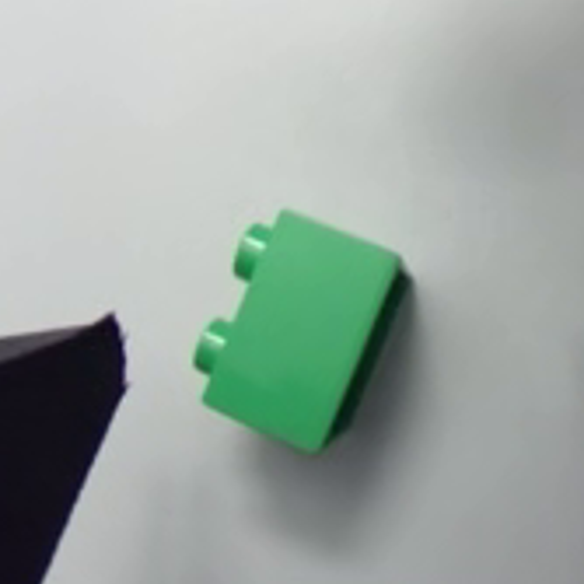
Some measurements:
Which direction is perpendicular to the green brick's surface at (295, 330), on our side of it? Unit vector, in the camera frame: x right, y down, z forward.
x=-0.18, y=-0.07, z=-0.98

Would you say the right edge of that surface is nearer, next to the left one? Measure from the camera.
Yes.

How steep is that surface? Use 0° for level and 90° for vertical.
1°.

